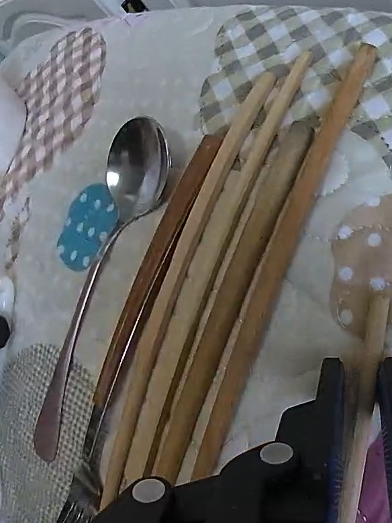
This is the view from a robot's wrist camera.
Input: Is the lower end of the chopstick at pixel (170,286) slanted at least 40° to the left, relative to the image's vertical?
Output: no
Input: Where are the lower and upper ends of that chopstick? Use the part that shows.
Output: (107,510) and (269,73)
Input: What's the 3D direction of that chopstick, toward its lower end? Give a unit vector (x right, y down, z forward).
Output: (-0.37, 0.93, -0.06)
